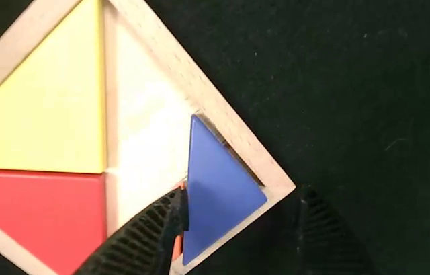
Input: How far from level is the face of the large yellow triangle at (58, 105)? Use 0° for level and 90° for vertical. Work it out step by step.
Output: Normal (right, down, forward): x=0.13, y=0.26, z=-0.96
Up: x=0.12, y=0.24, z=-0.96
Result: 1°
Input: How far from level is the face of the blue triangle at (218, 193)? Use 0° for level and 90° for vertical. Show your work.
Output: Normal (right, down, forward): x=0.02, y=0.12, z=-0.99
Up: x=0.12, y=0.24, z=-0.96
Result: 9°
